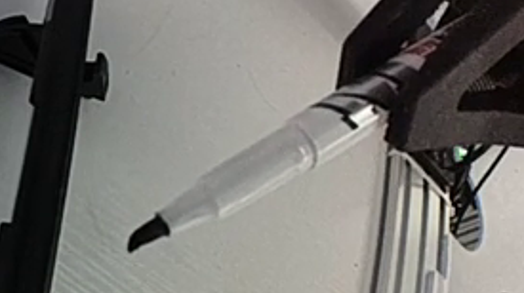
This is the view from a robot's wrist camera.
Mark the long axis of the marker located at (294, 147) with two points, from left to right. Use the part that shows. (128, 250) and (455, 35)
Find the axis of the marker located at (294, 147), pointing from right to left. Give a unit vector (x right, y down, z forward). [-0.77, 0.48, -0.42]
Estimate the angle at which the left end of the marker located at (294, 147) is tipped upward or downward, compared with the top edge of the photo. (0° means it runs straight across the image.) 33 degrees downward
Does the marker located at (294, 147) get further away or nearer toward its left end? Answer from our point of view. Nearer
